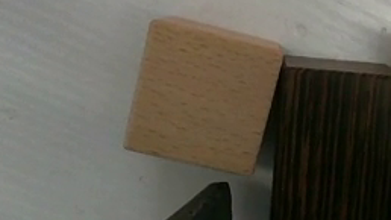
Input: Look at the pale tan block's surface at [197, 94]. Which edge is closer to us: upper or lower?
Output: Upper.
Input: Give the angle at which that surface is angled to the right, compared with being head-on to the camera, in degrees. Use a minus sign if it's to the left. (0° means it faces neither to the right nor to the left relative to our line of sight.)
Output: -2
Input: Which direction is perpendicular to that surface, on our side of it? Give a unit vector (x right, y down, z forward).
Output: x=-0.04, y=0.19, z=-0.98
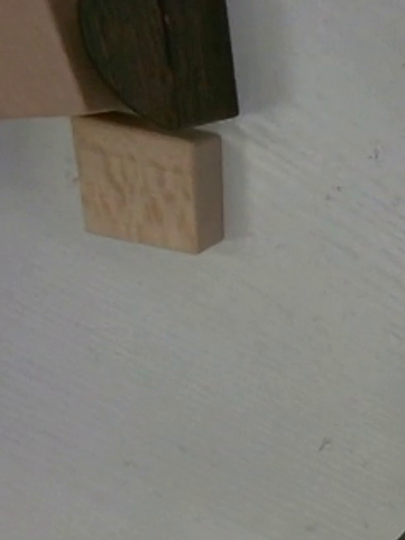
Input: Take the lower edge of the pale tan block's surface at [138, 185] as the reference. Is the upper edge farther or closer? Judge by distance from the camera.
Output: Closer.
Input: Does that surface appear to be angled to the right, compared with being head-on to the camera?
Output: Nope.
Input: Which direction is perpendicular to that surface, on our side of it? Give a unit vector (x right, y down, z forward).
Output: x=-0.44, y=0.33, z=-0.83
